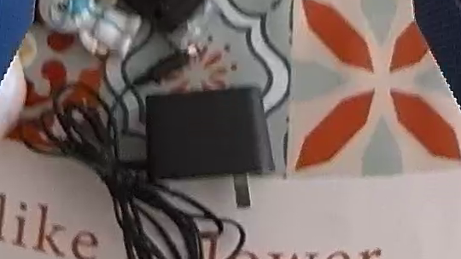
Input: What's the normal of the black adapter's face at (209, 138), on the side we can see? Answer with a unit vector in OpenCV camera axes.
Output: x=0.02, y=-0.13, z=-0.99
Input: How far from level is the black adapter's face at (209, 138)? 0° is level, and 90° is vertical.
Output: 3 degrees
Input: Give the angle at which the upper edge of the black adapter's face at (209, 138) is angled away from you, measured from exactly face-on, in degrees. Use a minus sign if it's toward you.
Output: 7
